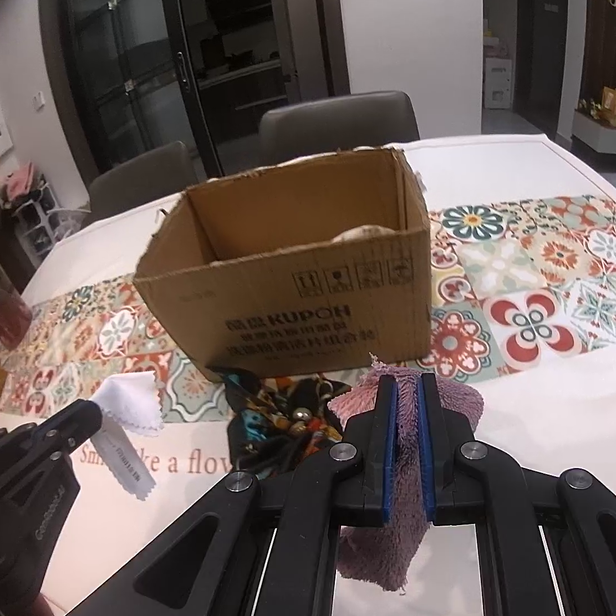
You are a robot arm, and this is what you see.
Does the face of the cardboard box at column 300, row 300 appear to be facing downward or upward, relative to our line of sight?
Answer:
Down.
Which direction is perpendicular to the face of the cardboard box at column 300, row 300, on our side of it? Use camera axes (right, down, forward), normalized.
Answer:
(-0.04, 0.75, -0.65)
